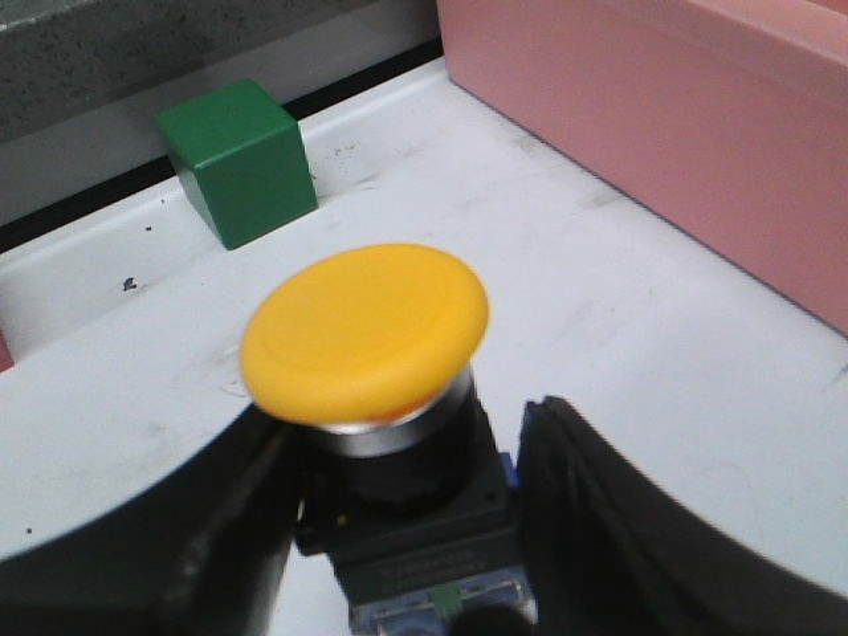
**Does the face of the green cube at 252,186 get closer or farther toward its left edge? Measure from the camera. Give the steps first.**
Normal (right, down, forward): [0.57, 0.62, -0.54]
Result: closer

